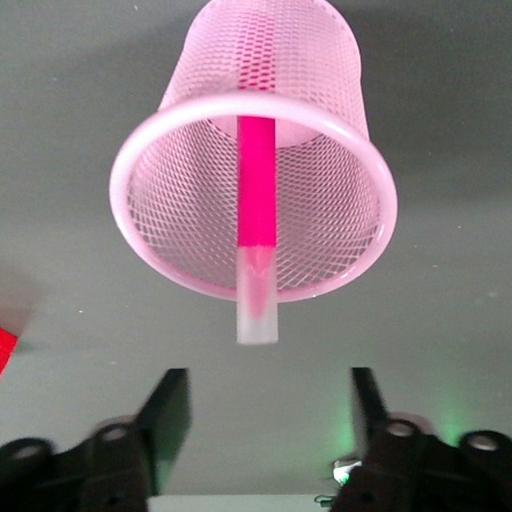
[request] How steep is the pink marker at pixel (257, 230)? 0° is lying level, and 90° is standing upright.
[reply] 44 degrees
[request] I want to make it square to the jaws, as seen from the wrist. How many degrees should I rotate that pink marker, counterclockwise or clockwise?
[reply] turn it counterclockwise by 1 degree
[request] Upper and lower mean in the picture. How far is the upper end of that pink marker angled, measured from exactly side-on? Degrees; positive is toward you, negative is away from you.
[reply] 3
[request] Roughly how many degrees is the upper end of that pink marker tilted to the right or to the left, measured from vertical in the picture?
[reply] 0 degrees
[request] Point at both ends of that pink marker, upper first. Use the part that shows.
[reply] (256, 117) and (257, 343)
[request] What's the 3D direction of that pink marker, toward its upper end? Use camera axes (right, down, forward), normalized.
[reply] (0.00, -0.99, -0.10)
